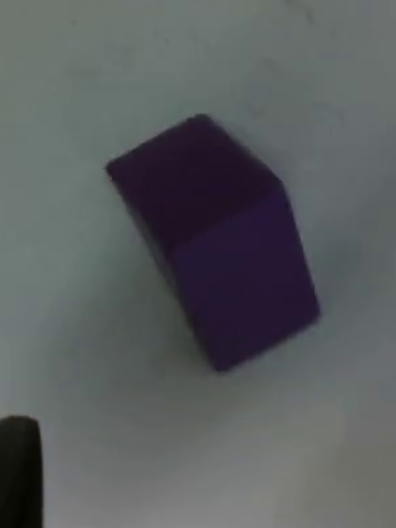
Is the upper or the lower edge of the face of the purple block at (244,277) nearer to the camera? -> Upper.
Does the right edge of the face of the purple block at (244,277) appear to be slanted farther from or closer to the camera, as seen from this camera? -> Farther.
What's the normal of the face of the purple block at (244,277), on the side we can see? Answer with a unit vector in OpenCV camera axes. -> x=0.49, y=0.48, z=-0.73
